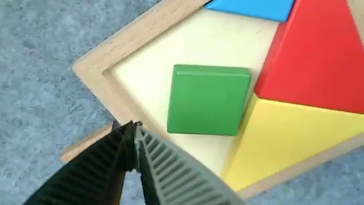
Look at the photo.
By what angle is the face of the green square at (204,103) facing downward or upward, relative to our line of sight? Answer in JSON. {"direction": "down", "degrees": 31}
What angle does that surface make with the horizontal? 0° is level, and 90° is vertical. 2 deg
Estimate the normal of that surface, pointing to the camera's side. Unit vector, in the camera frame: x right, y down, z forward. (0.06, 0.51, -0.86)
